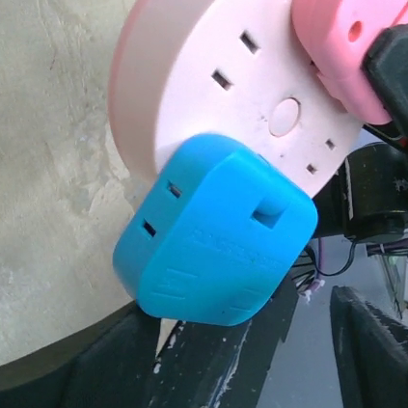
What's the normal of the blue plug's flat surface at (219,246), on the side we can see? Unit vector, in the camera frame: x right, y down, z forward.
(0.53, 0.43, -0.73)
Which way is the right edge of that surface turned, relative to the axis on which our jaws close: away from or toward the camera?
Away from the camera.
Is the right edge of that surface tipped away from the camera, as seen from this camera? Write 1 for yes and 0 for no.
1
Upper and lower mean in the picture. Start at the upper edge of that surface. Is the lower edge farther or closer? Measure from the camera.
Farther.
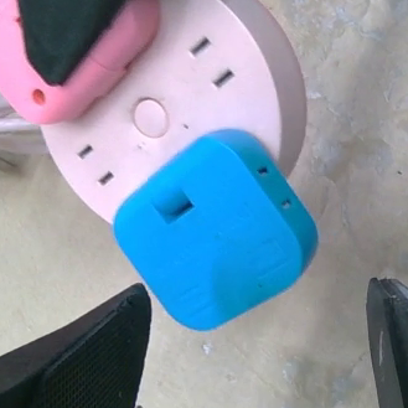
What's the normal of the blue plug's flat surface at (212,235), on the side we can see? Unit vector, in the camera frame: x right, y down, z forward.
(-0.52, 0.33, -0.79)
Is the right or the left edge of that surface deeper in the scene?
The left edge.
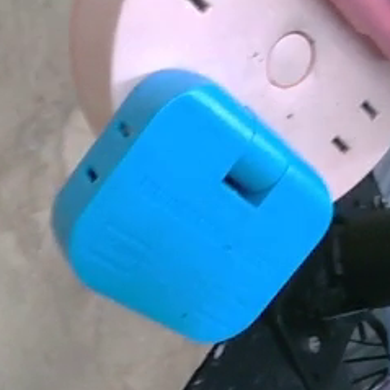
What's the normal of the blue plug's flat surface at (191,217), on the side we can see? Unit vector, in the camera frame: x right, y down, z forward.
(0.42, 0.33, -0.84)
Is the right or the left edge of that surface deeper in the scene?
The right edge.
